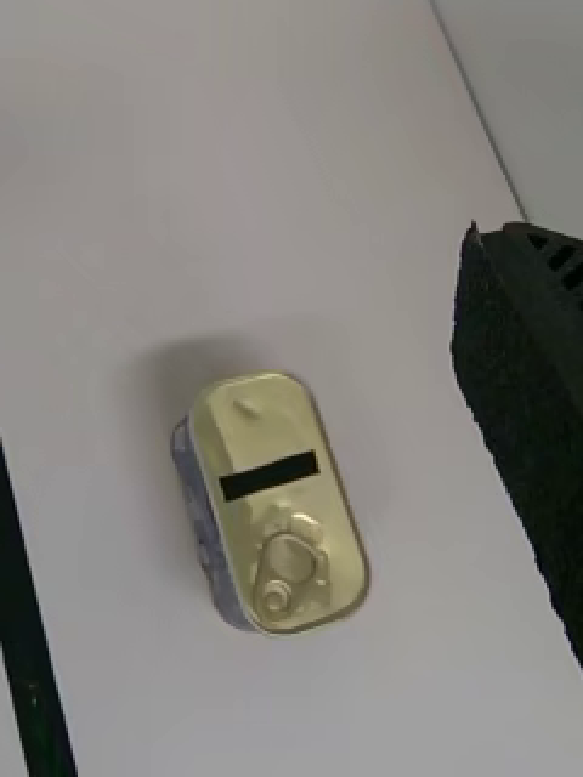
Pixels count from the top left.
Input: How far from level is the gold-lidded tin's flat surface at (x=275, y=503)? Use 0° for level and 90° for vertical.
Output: 2°
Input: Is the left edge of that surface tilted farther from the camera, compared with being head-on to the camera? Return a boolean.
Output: False
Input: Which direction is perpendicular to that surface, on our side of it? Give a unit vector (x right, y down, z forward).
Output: [0.31, -0.23, -0.92]
